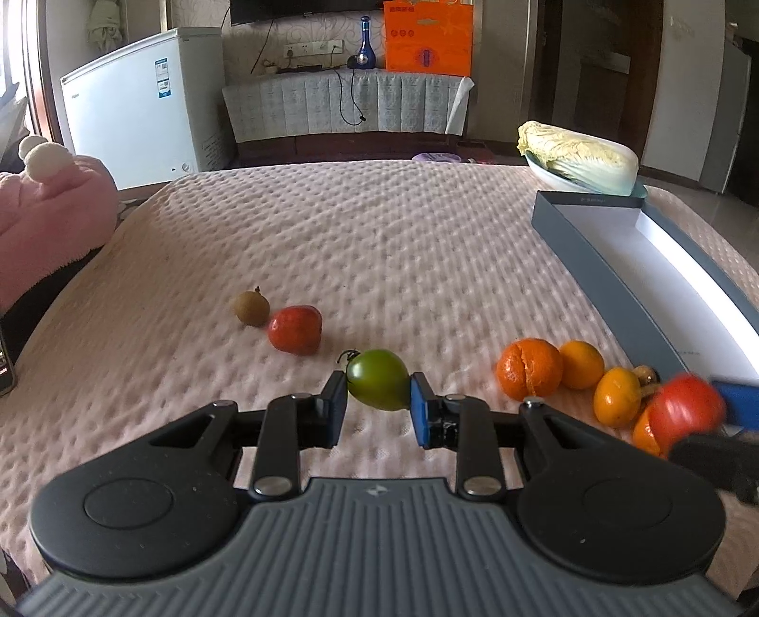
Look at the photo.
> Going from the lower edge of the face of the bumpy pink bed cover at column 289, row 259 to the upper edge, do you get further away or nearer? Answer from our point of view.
Further away
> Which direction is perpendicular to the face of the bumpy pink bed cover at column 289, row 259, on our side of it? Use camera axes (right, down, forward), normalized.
(0.01, -0.74, -0.67)
